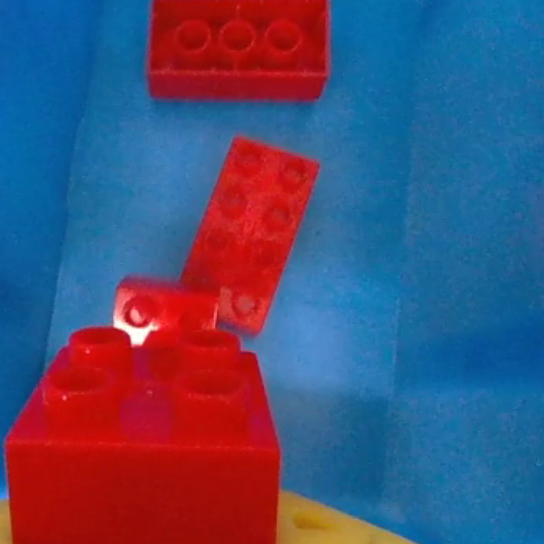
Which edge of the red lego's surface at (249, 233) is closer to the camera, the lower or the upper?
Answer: the lower edge
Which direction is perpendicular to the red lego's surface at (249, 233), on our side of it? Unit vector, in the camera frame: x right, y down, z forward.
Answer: x=0.10, y=-0.22, z=-0.97
